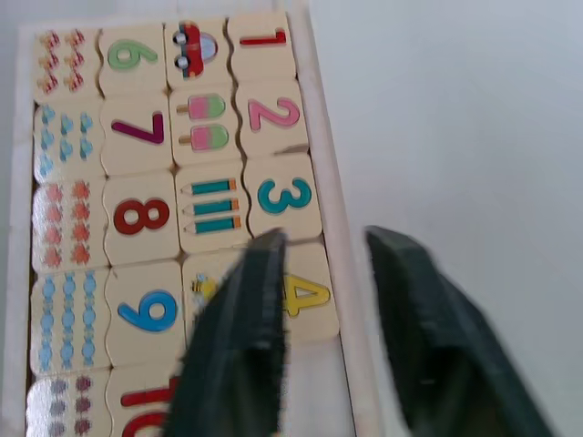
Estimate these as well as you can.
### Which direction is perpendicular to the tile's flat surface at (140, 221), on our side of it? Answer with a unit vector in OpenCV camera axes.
(0.01, -0.21, -0.98)

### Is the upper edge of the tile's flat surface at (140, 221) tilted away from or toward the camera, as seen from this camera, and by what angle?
Away by 13 degrees

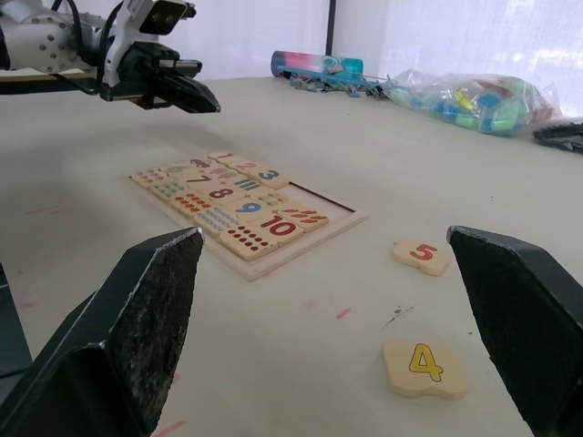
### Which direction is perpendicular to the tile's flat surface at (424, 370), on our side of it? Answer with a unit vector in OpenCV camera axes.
(0.05, -0.87, -0.49)

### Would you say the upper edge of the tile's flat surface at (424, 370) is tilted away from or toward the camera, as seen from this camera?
Away

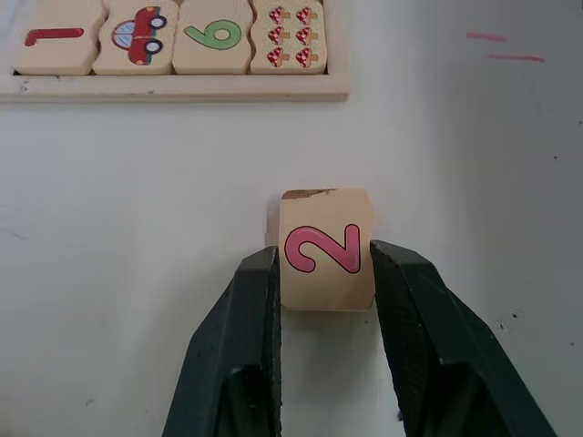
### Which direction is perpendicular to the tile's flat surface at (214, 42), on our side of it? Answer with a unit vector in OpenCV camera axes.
(0.03, -0.34, -0.94)

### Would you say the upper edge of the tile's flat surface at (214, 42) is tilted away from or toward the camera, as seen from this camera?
Away

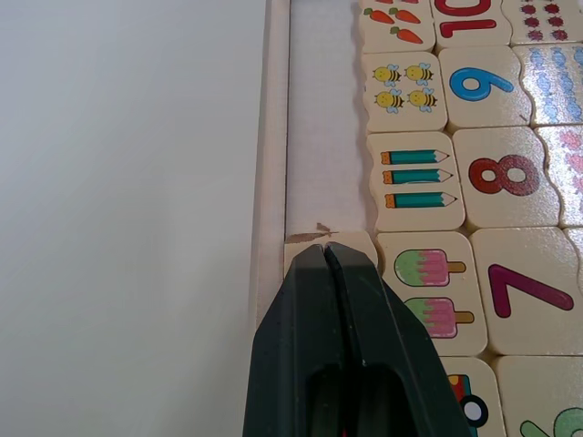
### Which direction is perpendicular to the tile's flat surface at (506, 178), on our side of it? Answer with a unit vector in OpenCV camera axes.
(-0.09, -0.37, -0.92)

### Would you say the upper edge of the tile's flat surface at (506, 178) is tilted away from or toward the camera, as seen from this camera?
Away

